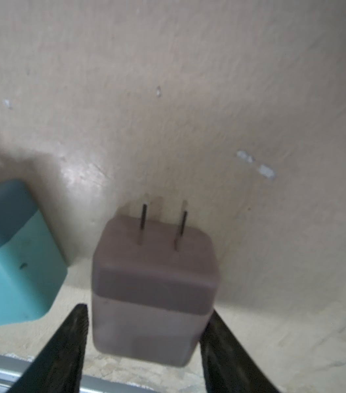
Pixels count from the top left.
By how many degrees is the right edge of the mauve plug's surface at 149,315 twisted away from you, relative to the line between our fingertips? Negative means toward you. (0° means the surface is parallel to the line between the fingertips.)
-6
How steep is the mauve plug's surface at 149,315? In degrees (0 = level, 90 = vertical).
1 degree
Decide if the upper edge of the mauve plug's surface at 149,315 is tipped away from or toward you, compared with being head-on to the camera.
toward
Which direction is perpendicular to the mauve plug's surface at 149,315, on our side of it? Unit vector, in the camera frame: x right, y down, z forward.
[0.02, 0.42, -0.91]
